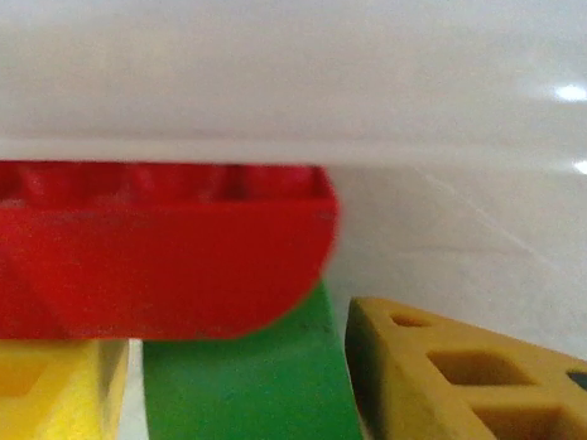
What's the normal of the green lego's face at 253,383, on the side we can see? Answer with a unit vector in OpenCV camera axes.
x=0.02, y=-0.37, z=-0.93
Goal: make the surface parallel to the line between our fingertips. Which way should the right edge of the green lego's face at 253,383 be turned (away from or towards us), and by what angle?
Turn it 4° away from us.
